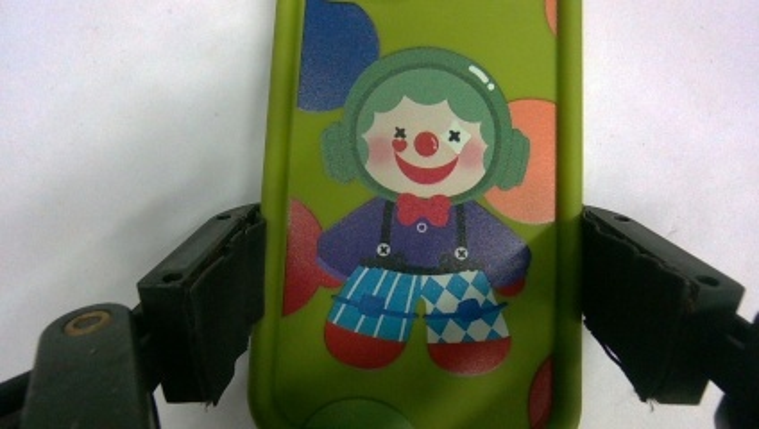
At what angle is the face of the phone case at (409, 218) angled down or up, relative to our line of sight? 5 degrees up.
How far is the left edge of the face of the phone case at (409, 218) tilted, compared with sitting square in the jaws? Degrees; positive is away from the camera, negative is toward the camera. 0
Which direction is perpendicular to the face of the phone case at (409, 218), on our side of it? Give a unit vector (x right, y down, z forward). x=0.00, y=-0.10, z=-1.00
